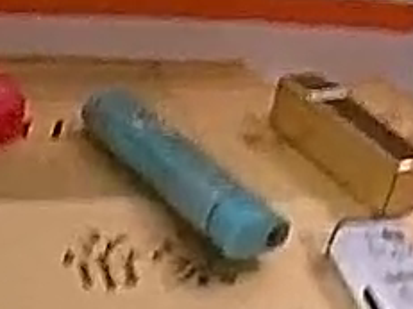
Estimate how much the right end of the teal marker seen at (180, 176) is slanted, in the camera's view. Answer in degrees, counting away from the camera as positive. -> -41
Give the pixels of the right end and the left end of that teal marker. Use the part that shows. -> (271, 255) and (89, 97)
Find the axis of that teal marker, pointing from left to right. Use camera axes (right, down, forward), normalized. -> (0.59, 0.48, -0.65)
